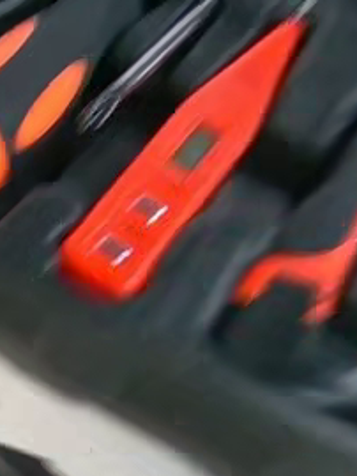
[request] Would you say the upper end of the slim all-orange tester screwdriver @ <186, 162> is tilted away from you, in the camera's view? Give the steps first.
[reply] Ends: upper <313, 6>; lower <85, 286>
Axis, lower to upper (right, down, forward): (0.37, -0.53, 0.77)
Result: yes
